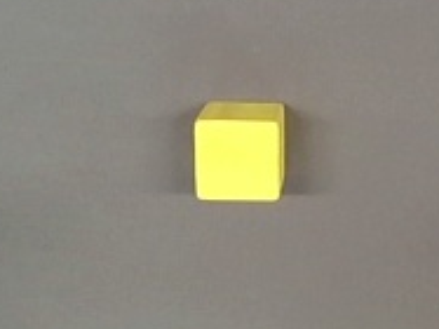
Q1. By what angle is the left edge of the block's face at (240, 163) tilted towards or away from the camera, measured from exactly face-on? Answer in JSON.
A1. {"direction": "away", "degrees": 7}

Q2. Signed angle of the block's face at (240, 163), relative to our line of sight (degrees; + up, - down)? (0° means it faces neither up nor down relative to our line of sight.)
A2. -16

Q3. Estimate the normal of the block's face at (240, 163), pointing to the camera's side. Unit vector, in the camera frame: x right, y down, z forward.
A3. x=-0.14, y=0.28, z=-0.95

